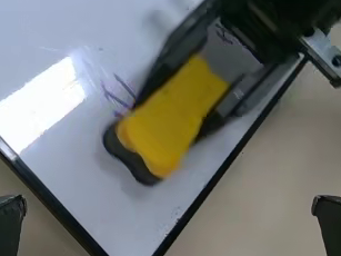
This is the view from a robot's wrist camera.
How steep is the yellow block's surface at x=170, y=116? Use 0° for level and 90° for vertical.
28°.
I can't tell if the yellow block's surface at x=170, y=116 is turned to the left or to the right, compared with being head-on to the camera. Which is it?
Right.
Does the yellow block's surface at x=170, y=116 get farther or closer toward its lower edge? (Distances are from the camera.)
Closer.
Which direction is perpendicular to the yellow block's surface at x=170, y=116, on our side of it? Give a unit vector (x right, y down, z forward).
x=0.40, y=-0.36, z=-0.84
